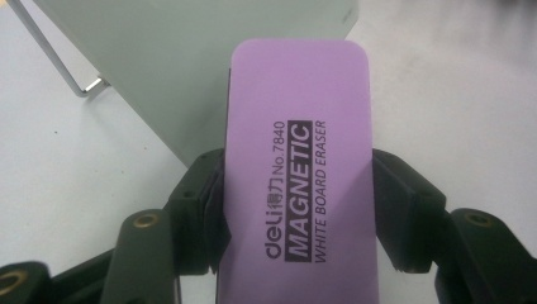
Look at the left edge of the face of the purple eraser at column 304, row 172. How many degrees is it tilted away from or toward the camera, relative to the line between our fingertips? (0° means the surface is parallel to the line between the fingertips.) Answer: toward by 1 degree
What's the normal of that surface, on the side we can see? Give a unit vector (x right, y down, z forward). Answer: [0.02, -0.16, -0.99]
